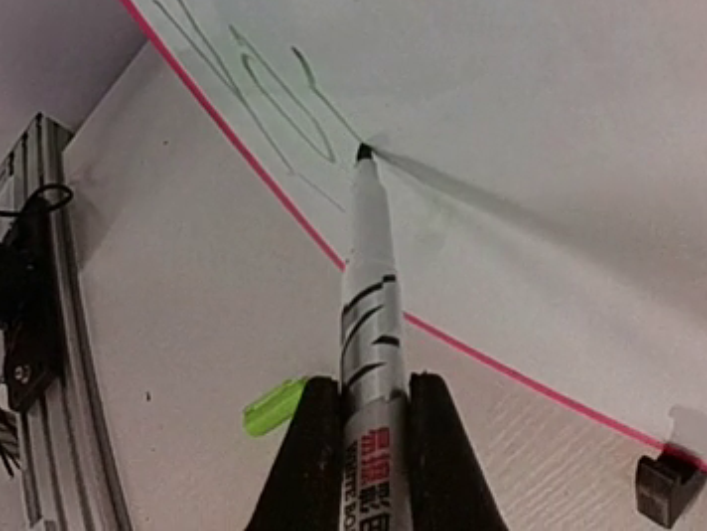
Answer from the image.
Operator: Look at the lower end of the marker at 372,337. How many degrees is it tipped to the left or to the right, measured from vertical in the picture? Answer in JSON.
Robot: {"direction": "right", "degrees": 1}
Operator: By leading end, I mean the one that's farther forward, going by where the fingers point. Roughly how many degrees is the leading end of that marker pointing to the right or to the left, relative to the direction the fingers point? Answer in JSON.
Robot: {"direction": "left", "degrees": 1}
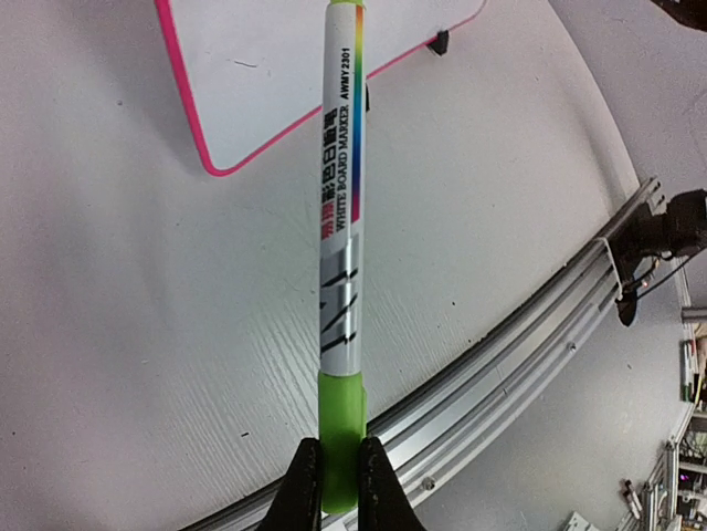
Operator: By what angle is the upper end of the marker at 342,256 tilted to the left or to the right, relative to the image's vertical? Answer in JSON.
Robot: {"direction": "right", "degrees": 1}
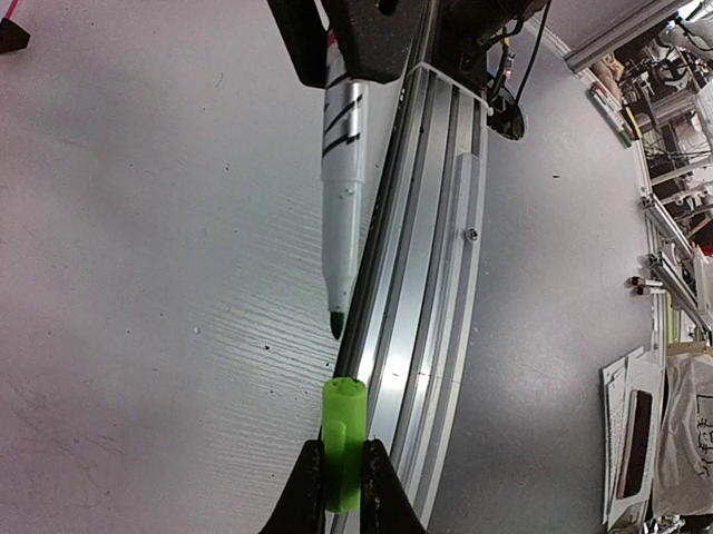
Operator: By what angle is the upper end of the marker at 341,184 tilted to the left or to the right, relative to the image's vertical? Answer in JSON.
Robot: {"direction": "right", "degrees": 1}
